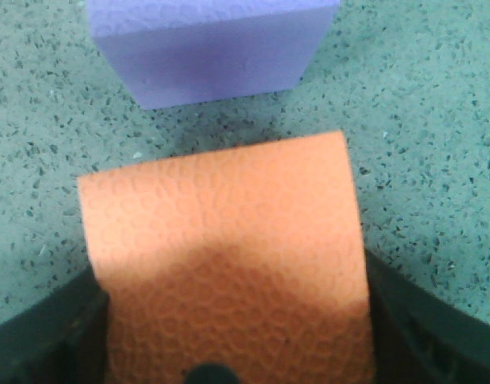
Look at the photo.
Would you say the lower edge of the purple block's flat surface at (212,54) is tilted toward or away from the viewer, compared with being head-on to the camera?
Away
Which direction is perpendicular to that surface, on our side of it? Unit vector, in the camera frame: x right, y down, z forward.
[0.15, 0.99, -0.06]
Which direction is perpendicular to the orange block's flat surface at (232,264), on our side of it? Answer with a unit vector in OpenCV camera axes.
[0.05, -0.03, -1.00]
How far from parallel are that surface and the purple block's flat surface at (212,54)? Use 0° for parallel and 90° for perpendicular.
88°
